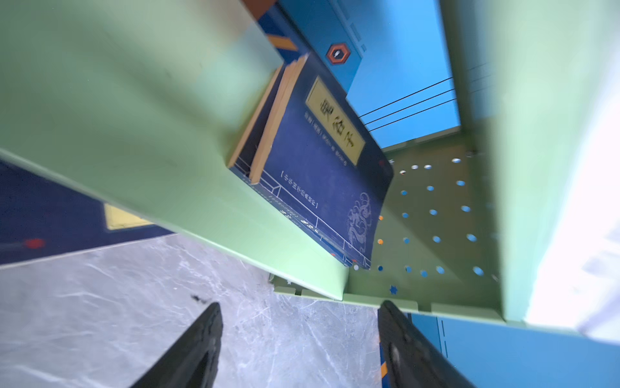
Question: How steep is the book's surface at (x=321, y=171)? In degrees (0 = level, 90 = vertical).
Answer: 14°

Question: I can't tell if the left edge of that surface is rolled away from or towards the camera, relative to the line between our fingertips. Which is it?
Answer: towards

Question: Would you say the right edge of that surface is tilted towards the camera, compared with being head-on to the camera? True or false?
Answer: false

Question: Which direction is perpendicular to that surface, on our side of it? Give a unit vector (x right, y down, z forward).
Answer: [0.71, 0.02, -0.71]

